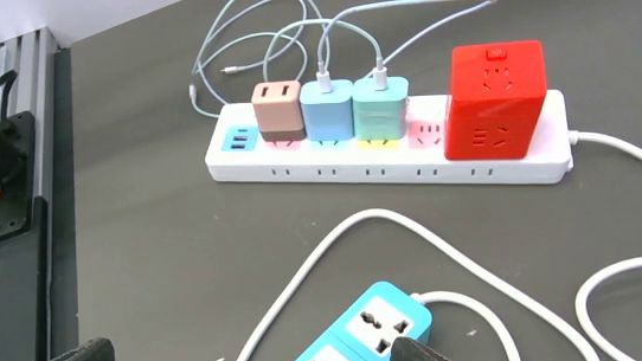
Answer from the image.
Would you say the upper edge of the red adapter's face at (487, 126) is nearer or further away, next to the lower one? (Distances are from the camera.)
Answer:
nearer
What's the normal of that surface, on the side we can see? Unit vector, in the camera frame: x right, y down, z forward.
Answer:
[-0.11, 0.74, -0.66]
